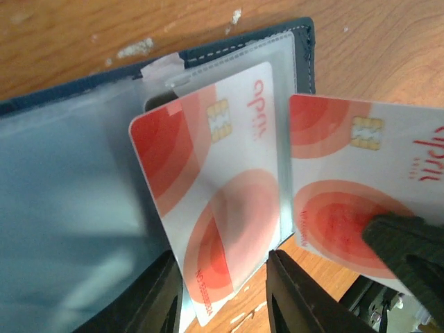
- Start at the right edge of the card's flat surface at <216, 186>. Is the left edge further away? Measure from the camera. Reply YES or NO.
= NO
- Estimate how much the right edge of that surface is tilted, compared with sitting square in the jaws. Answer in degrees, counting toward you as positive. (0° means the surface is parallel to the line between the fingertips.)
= -45
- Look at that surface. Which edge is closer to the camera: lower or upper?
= Upper
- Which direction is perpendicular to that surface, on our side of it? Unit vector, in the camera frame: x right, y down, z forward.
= x=0.70, y=0.28, z=-0.66
